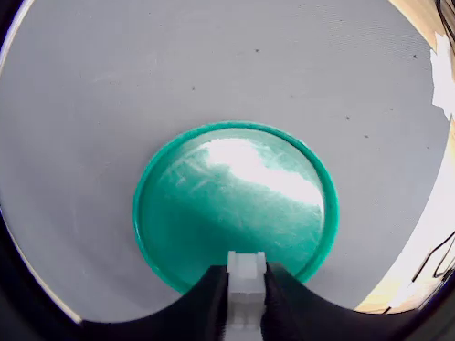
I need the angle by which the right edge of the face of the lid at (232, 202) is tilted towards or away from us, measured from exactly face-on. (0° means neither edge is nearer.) Away from us by 2°
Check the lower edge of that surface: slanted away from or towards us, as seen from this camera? Away from us
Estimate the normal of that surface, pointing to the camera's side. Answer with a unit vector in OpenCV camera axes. x=0.01, y=0.10, z=-1.00
